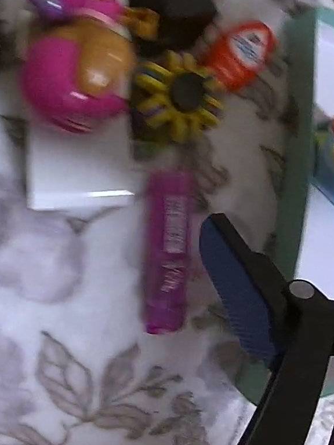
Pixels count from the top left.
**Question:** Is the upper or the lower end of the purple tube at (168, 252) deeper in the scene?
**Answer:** Lower.

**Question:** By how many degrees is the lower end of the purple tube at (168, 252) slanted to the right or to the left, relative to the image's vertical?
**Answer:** Left by 5 degrees.

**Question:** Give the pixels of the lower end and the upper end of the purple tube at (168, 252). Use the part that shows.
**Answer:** (159, 334) and (173, 169)

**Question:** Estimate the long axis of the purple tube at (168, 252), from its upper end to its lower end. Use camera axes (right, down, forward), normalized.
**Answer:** [-0.05, 1.00, 0.08]

